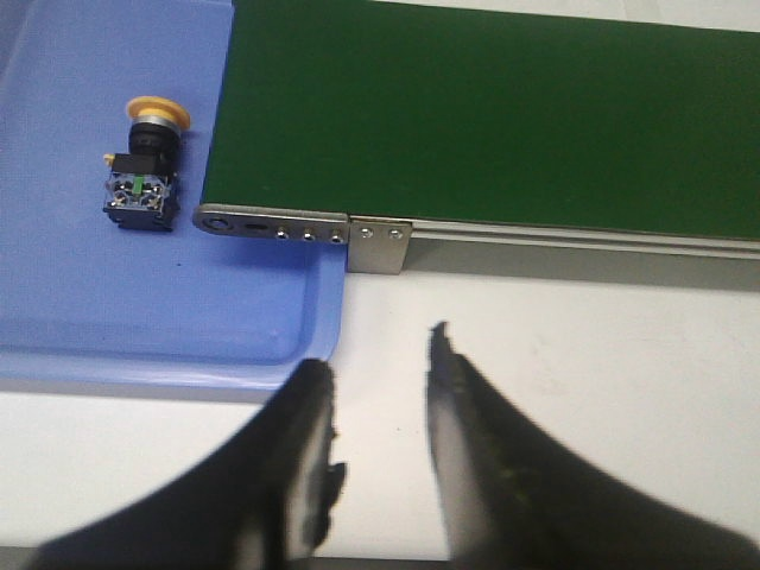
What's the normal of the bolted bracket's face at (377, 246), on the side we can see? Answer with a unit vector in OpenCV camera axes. x=-0.04, y=0.93, z=-0.36
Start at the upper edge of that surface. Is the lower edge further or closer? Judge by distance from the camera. further
